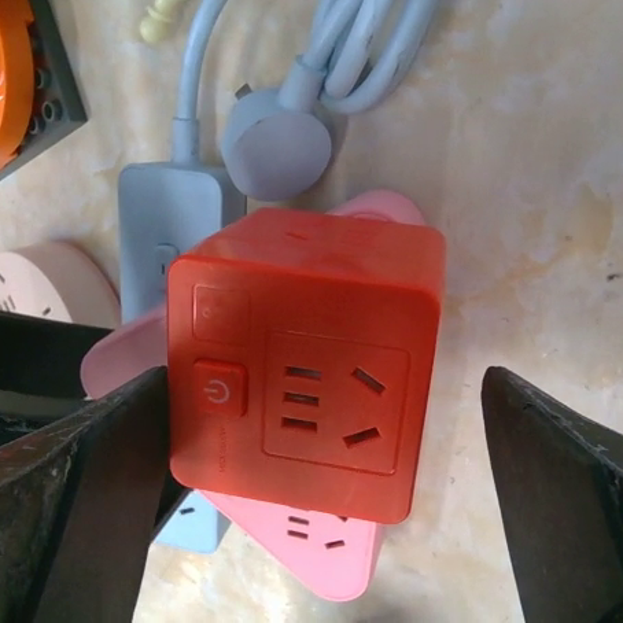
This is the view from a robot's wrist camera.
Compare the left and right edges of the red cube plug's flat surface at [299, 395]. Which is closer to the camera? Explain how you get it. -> Normal (right, down, forward): (-0.26, 0.29, -0.92)
Result: the right edge
